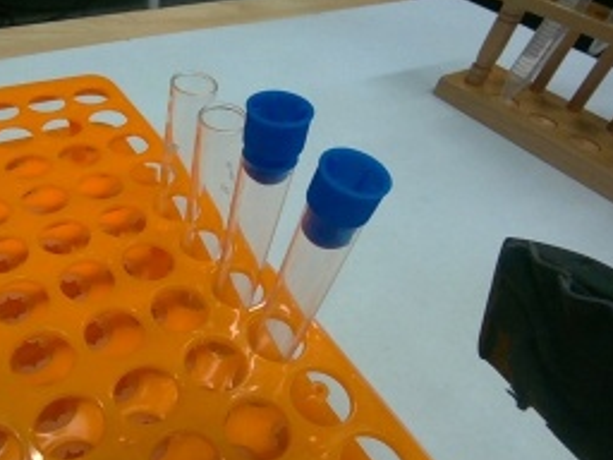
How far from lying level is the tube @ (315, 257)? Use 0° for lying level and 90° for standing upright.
84°

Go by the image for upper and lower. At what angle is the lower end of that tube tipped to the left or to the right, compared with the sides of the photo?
25° left

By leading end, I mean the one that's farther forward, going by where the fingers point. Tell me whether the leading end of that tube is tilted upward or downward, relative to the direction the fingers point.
down

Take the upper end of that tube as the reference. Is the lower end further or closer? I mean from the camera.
further

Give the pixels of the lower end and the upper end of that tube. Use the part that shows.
(269, 358) and (362, 153)

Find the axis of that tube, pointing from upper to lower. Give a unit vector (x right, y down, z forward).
[-0.26, 0.65, 0.71]

